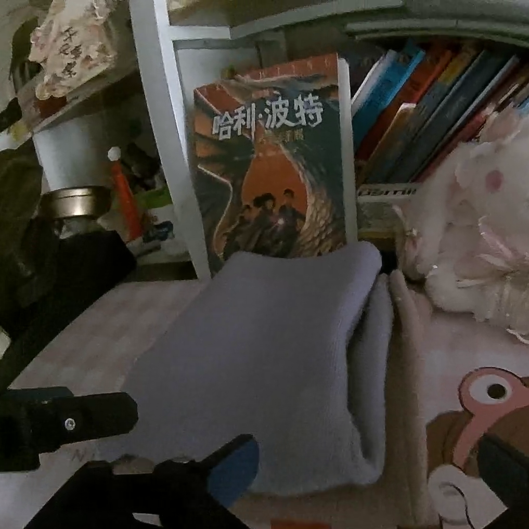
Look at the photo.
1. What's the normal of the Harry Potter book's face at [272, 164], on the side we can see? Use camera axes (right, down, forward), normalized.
(-0.58, 0.25, -0.77)
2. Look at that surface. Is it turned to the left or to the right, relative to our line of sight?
left
